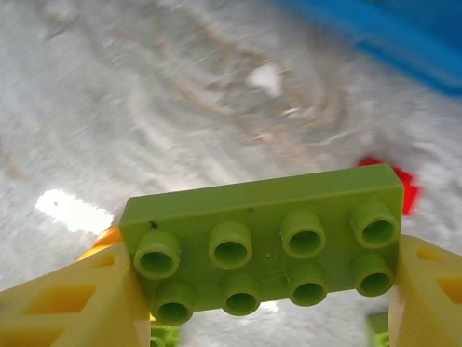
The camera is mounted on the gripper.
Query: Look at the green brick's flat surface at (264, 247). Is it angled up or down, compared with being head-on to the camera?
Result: down
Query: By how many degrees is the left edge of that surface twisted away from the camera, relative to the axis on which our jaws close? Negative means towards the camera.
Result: -3
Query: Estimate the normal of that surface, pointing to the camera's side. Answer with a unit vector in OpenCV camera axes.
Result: (-0.02, 0.45, -0.89)
